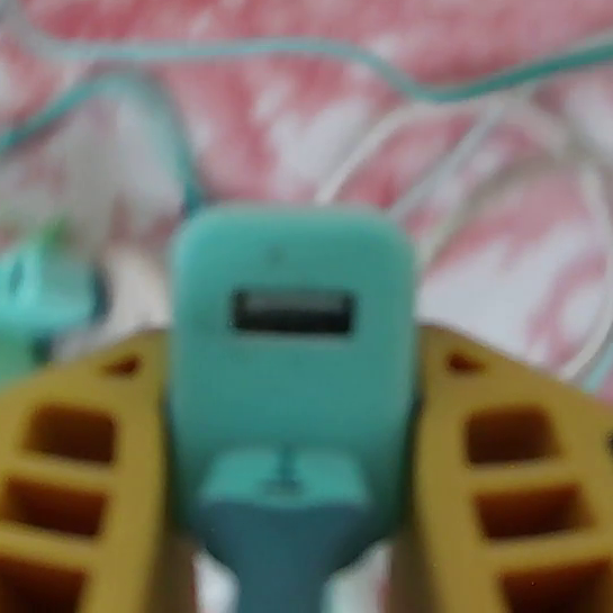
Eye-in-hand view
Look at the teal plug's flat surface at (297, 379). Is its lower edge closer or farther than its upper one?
Farther.

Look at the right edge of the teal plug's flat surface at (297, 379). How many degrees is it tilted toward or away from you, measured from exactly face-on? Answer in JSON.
{"direction": "toward", "degrees": 3}

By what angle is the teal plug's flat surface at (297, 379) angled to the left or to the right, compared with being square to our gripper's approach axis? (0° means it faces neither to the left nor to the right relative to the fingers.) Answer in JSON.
{"direction": "left", "degrees": 3}

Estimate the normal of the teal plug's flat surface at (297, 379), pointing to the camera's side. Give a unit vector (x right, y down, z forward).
[-0.03, 0.12, -0.99]

